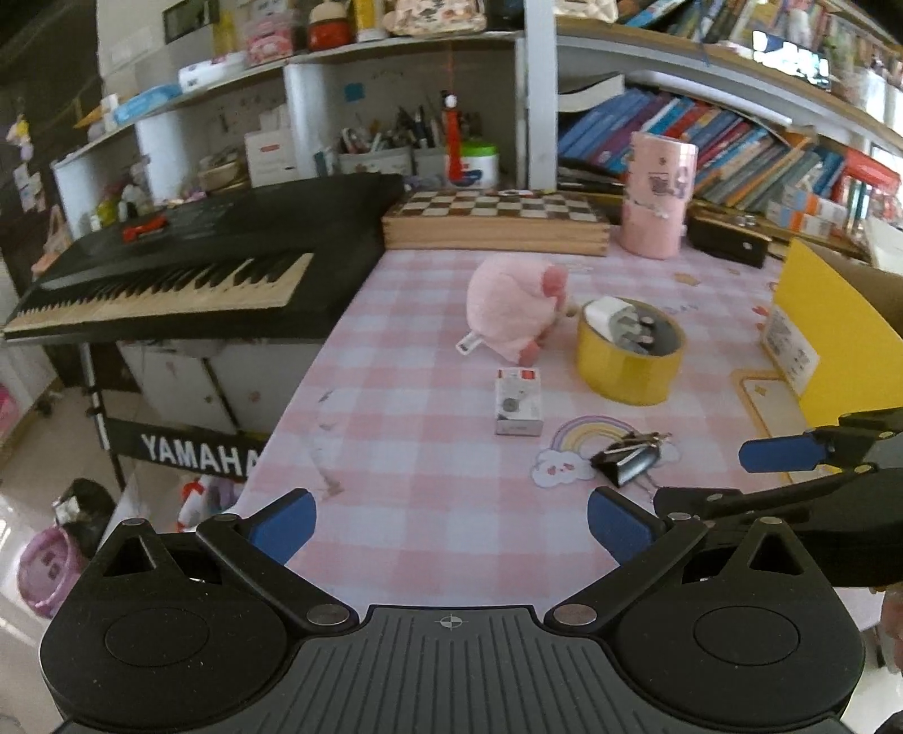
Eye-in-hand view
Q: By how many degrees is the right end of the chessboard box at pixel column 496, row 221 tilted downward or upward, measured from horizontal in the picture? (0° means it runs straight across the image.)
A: downward by 3°
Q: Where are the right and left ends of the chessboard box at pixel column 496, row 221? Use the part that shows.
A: column 609, row 231 and column 382, row 220
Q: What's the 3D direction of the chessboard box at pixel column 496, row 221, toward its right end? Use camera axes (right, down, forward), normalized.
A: x=0.99, y=0.07, z=-0.15
